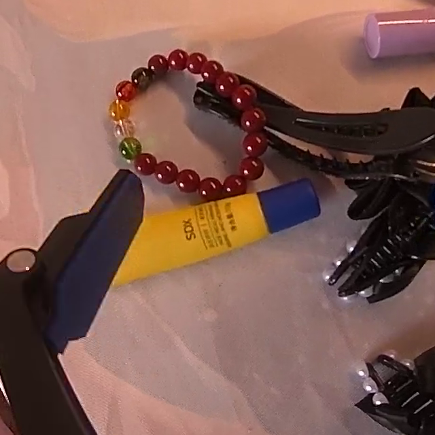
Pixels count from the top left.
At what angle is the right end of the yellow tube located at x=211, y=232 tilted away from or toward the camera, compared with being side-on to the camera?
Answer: Toward by 7 degrees
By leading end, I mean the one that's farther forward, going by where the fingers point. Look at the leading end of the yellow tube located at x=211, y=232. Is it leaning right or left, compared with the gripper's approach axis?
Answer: Right
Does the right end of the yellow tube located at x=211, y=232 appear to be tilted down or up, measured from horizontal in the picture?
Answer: Up
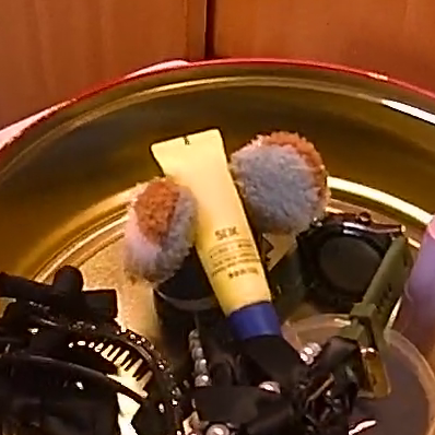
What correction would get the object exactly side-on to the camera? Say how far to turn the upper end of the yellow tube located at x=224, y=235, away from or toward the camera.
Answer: Turn it toward the camera by 26 degrees
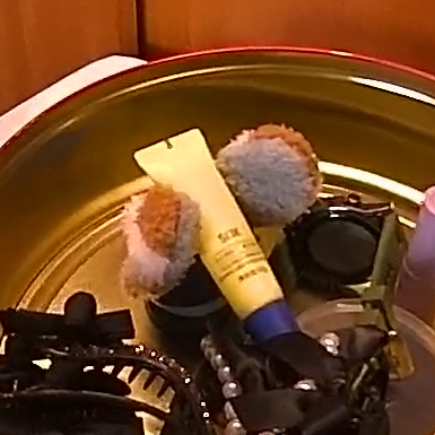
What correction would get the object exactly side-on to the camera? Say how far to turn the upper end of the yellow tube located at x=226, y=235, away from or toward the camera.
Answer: Turn it toward the camera by 22 degrees
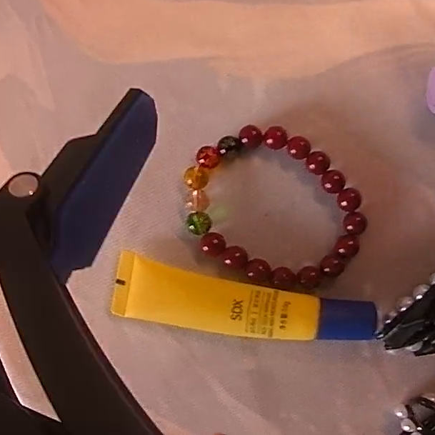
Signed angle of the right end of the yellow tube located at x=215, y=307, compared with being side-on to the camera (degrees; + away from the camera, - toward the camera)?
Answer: -10
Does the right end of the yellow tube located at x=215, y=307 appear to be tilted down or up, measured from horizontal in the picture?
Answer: Down
